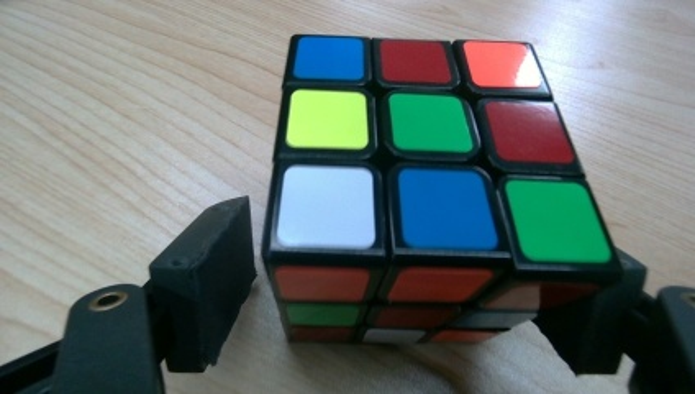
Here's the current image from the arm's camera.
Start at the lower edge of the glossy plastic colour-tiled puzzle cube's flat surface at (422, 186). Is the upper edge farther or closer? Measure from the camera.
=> Farther
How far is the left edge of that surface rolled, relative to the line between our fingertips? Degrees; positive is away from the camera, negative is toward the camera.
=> -3
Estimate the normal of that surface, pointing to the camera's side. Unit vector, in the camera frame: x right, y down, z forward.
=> x=0.06, y=-0.52, z=-0.85
